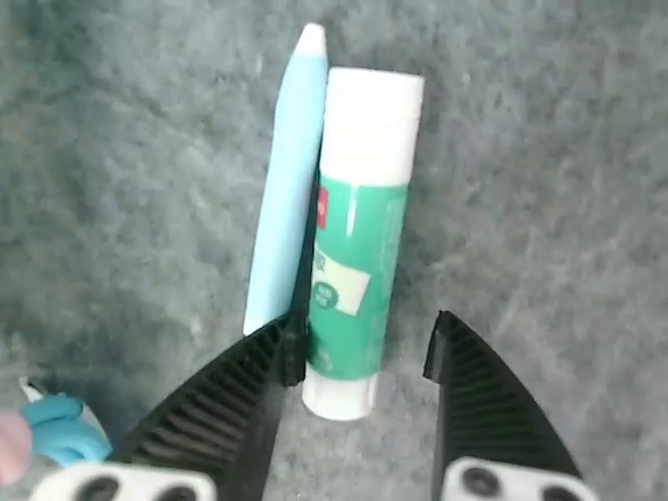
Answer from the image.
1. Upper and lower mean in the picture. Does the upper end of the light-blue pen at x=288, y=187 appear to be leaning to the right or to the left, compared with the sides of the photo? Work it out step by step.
Ends: upper x=314, y=24; lower x=263, y=337
Result: to the right
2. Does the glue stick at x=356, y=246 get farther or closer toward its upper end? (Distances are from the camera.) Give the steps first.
Ends: upper x=376, y=70; lower x=336, y=420
Axis, lower to upper (right, down, forward): (0.09, -0.94, -0.34)
Result: closer
